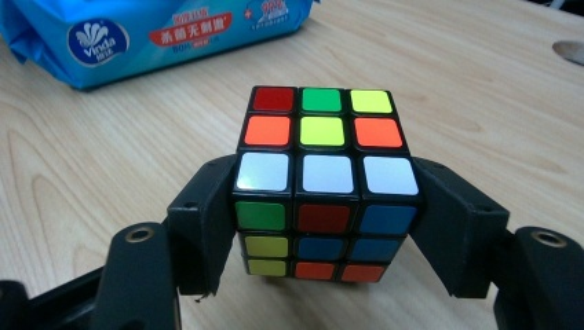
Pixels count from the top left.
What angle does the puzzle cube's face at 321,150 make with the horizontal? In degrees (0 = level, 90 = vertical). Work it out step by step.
Normal (right, down, forward): [0.02, -0.64, -0.77]
Up: [0.03, -0.64, -0.77]
Result: 1°
